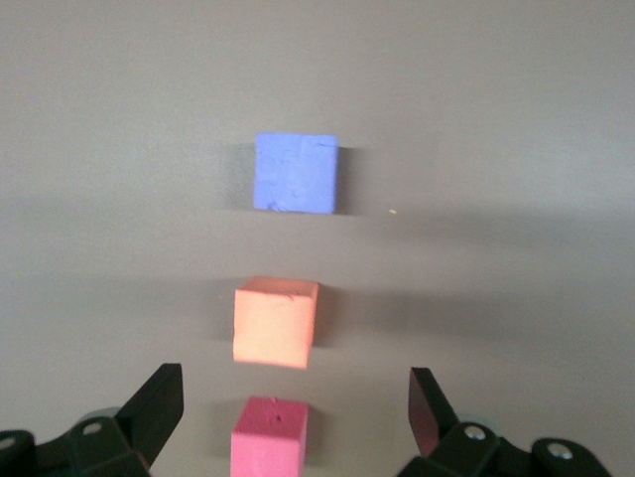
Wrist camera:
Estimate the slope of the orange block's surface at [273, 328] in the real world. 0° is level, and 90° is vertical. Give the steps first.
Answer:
Normal (right, down, forward): (-0.06, 0.11, -0.99)
Up: (-0.08, 0.12, -0.99)
Result: 2°
